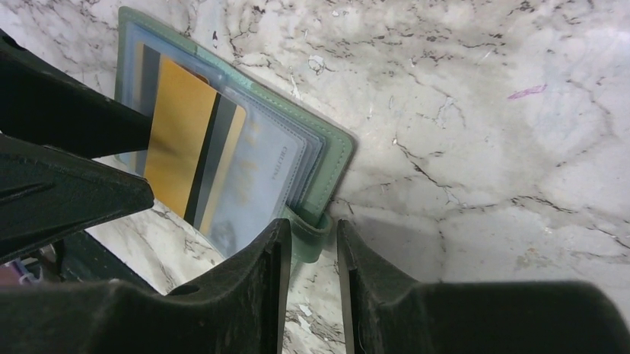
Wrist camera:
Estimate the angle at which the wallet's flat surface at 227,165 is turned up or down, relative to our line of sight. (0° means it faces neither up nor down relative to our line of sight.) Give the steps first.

Normal (right, down, forward): (-0.41, 0.25, -0.88)
Result: 16° down.

